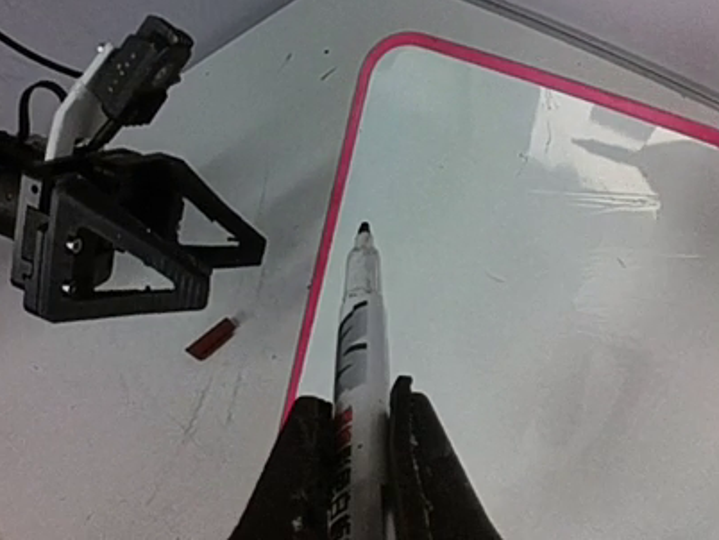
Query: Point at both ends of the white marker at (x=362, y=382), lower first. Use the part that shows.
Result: (x=360, y=539) and (x=364, y=224)
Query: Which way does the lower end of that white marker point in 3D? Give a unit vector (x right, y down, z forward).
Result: [-0.01, 0.48, -0.88]
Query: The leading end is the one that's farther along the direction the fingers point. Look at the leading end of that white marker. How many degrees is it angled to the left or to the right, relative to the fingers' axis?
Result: 1° right
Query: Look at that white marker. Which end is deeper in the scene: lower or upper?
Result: Upper
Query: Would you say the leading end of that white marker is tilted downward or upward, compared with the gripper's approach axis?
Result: Down
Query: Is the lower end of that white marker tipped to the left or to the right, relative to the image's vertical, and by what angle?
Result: 1° left
